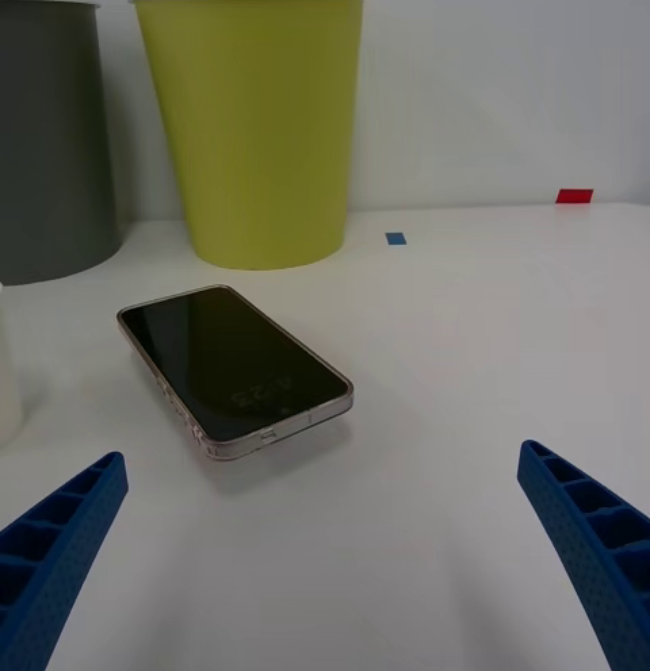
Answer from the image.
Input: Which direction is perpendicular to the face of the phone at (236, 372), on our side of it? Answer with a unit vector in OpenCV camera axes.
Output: (-0.02, -0.87, -0.49)
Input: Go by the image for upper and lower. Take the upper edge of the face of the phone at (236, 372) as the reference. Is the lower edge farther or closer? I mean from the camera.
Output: Closer.
